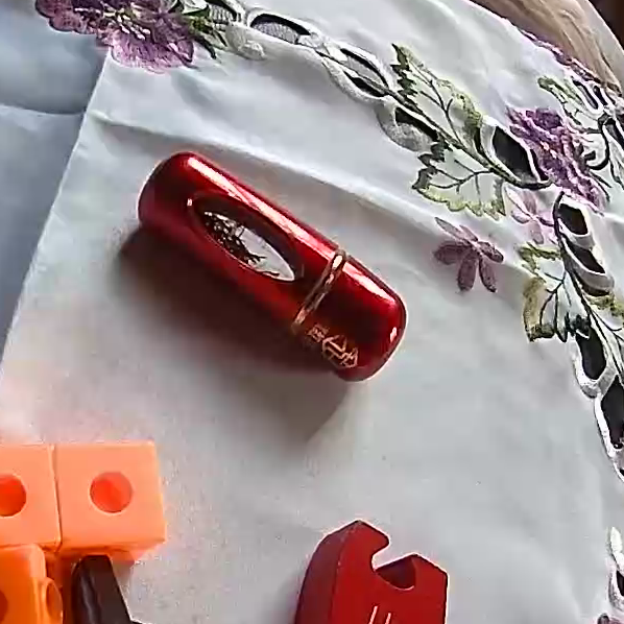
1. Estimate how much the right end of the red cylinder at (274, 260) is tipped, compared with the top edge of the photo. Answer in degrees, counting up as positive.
-36
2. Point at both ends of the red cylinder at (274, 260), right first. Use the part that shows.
(392, 352) and (150, 177)
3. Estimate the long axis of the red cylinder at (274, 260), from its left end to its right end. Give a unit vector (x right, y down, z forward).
[0.81, 0.59, 0.01]
